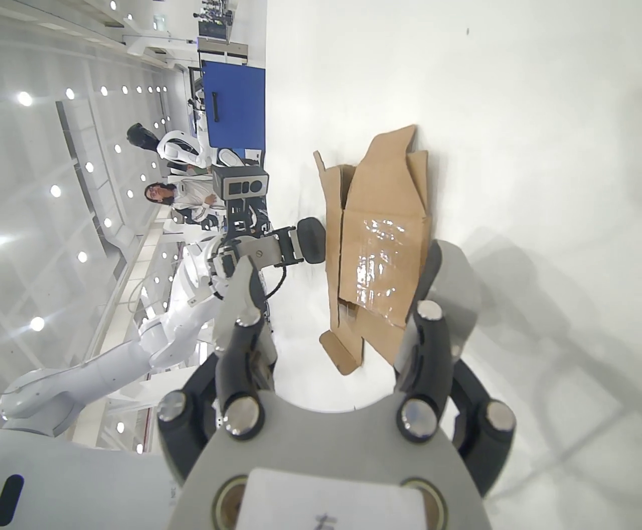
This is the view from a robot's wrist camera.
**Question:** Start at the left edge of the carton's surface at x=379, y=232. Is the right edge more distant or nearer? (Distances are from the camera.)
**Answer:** nearer

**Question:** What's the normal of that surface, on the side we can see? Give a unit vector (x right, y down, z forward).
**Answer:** x=-0.87, y=0.10, z=-0.48

